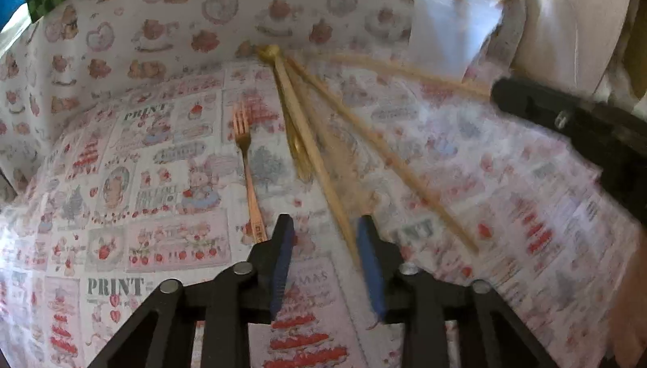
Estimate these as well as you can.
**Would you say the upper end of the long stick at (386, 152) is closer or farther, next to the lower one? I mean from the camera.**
Farther

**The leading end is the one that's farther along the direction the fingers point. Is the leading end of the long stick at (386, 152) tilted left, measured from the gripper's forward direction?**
Yes

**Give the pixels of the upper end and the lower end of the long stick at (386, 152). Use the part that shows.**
(288, 58) and (476, 253)

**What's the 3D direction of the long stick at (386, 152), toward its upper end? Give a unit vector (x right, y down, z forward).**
x=-0.54, y=-0.72, z=0.44

